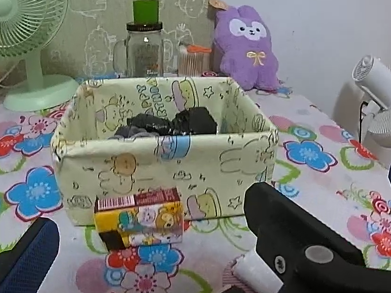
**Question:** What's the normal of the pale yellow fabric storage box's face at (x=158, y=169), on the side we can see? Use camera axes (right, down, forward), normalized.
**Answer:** [0.20, 0.54, -0.82]

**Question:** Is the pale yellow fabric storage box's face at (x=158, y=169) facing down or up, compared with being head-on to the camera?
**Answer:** down

